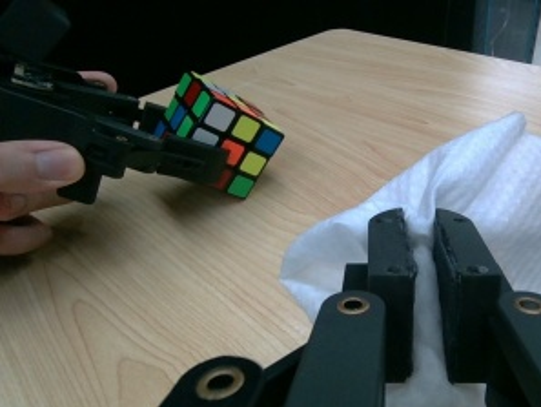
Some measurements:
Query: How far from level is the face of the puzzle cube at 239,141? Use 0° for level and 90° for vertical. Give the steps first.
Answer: Normal (right, down, forward): (0.31, 0.47, -0.83)
Up: (-0.23, -0.78, -0.58)
Result: 87°
